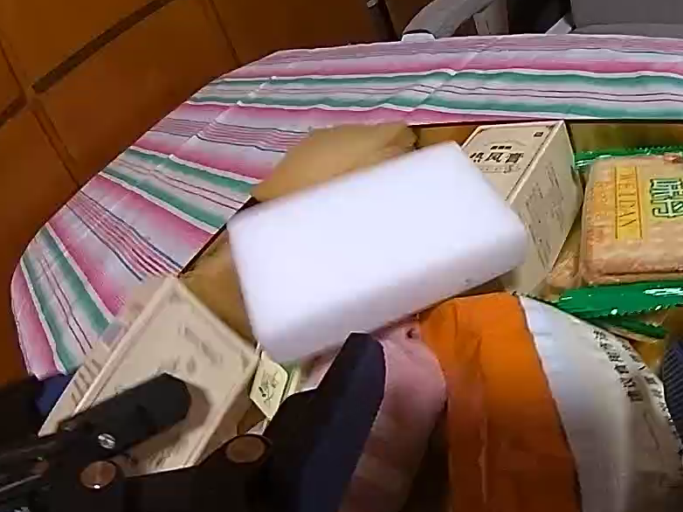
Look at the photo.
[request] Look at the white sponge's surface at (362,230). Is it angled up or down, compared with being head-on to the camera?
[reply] up
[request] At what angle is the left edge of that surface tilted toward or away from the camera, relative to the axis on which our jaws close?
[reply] 1 deg away
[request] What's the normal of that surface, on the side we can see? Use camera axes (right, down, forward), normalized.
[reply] x=-0.24, y=-0.71, z=-0.66
